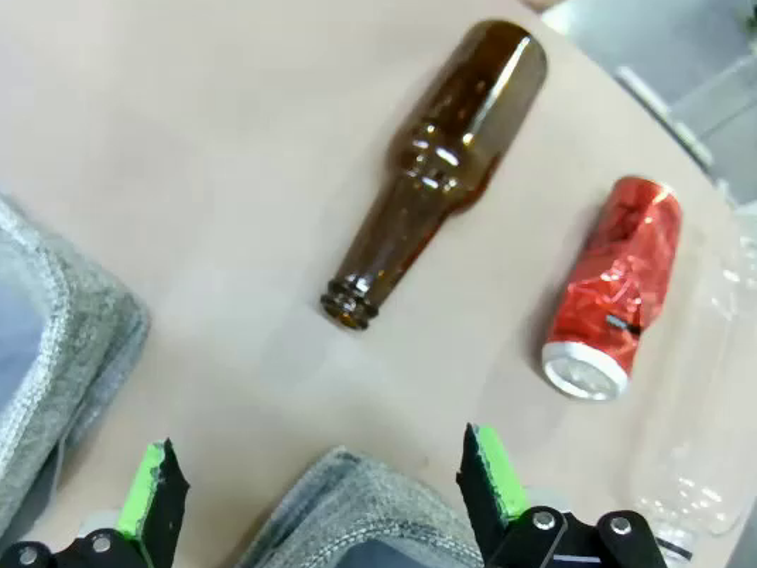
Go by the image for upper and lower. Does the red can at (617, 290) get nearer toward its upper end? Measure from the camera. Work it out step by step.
Ends: upper (655, 181); lower (569, 396)
Axis, lower to upper (right, down, forward): (0.52, -0.80, 0.31)
Result: no
